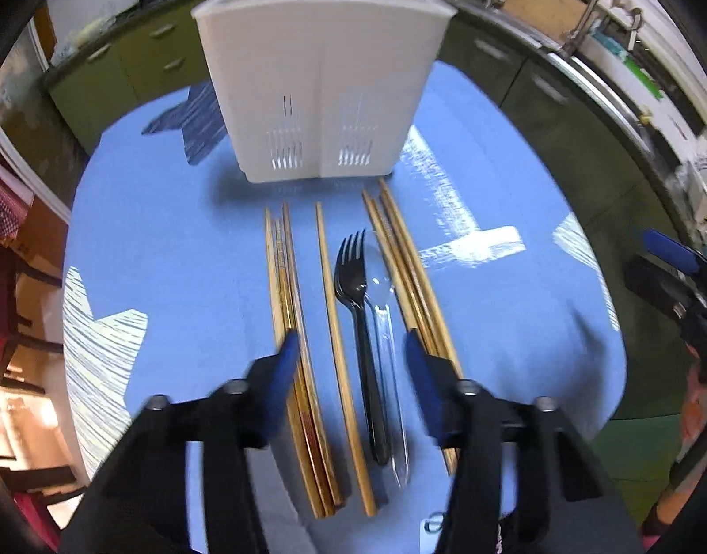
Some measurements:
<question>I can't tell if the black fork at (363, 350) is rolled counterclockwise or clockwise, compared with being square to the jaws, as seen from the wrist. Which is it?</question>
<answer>CCW.</answer>
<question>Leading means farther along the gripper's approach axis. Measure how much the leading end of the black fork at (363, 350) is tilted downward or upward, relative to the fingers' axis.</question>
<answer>Up by 55 degrees.</answer>
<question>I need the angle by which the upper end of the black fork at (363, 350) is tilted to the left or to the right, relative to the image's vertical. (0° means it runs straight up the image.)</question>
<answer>Left by 10 degrees.</answer>
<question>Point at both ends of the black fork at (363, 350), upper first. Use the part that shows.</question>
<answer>(343, 233) and (383, 465)</answer>
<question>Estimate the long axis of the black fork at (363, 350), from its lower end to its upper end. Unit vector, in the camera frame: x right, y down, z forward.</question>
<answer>(-0.17, -0.94, 0.31)</answer>
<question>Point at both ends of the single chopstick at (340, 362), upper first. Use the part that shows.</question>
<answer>(317, 203) and (369, 516)</answer>
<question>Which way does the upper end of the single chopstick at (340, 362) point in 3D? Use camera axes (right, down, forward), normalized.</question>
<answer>(-0.17, -0.93, 0.32)</answer>
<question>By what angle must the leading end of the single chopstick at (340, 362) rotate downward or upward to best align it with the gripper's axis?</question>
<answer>Turn it down by 54 degrees.</answer>
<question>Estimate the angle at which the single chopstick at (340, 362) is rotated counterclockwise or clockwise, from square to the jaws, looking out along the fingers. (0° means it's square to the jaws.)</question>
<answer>CCW by 12 degrees.</answer>
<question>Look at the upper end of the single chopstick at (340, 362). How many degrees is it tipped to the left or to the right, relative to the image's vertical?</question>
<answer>Left by 10 degrees.</answer>
